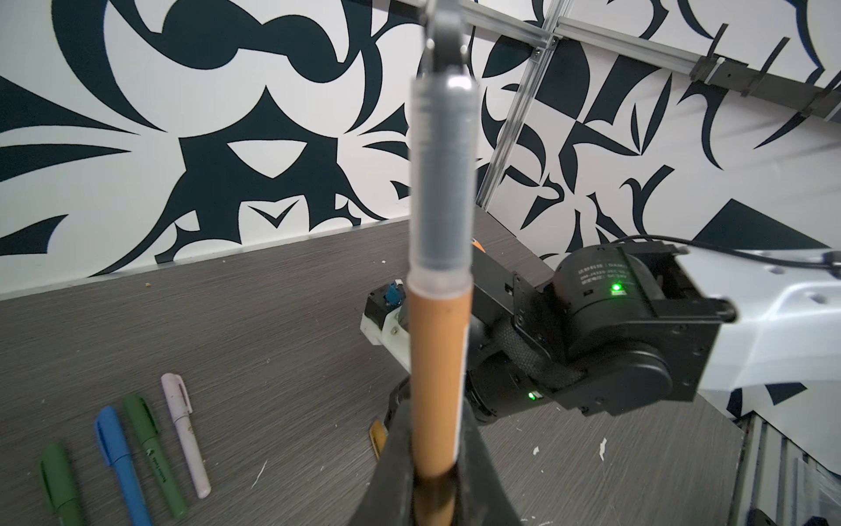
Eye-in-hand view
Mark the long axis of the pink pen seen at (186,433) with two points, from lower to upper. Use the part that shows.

(204,497) and (168,372)

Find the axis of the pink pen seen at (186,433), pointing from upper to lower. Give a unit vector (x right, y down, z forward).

(0.64, 0.62, -0.46)

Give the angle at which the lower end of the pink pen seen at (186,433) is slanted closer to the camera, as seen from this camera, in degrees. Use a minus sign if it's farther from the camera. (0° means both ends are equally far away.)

28

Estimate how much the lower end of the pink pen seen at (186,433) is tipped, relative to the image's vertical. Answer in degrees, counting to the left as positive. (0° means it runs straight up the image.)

-16

